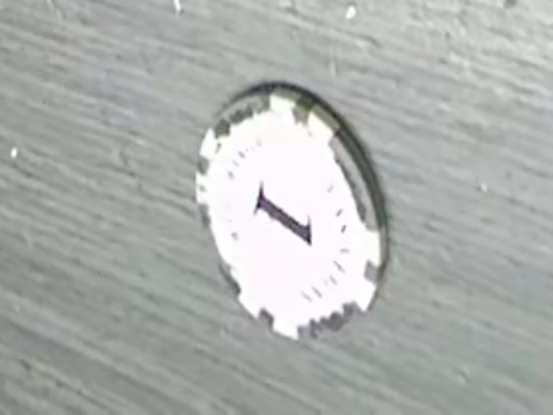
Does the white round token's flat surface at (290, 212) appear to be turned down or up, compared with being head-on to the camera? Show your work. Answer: Normal (right, down, forward): (-0.50, 0.41, -0.76)
Result: down
